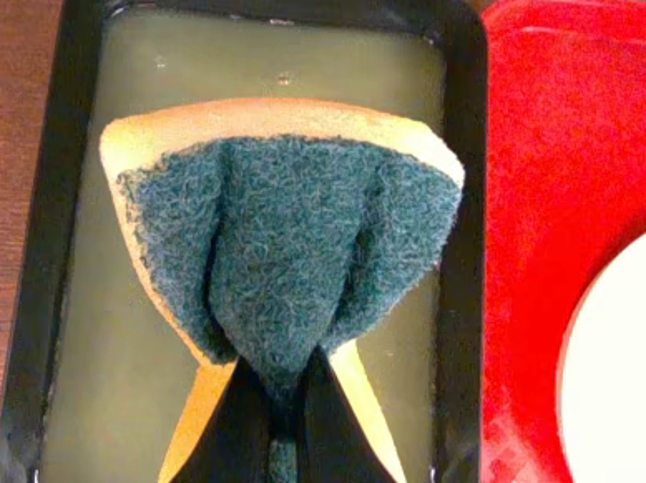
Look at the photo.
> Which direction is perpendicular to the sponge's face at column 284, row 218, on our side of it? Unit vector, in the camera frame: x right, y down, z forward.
(0.15, 0.39, -0.91)
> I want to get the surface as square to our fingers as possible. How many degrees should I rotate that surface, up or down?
Turn it down by 9°
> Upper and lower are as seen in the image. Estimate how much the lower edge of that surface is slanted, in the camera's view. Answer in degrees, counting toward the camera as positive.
-21
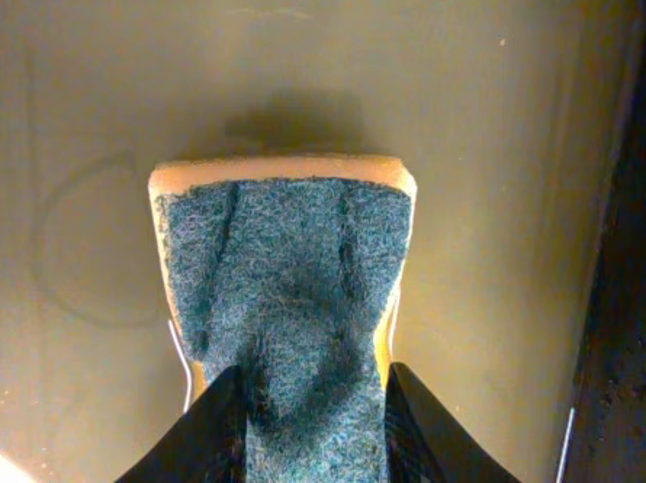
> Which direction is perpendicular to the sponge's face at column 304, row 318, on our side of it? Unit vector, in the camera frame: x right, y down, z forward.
(0.03, 0.14, -0.99)
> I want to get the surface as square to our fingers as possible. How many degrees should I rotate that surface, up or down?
Turn it down by 20°
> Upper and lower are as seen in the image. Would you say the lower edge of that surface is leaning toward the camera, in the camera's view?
No
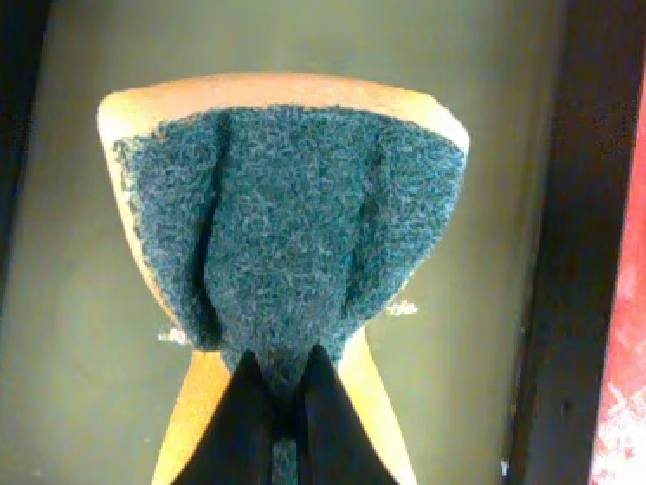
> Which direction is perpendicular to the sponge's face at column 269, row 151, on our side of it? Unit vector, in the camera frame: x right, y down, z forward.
(0.19, 0.26, -0.95)
